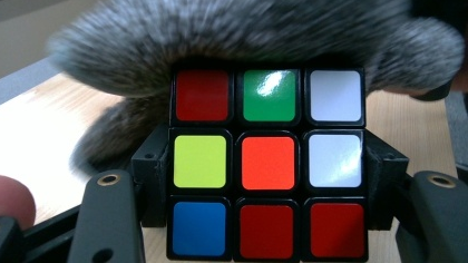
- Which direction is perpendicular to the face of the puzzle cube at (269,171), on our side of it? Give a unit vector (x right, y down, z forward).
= x=-0.05, y=-0.05, z=-1.00
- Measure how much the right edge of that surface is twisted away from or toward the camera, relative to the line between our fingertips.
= 3° toward
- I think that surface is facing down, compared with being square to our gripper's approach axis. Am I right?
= no
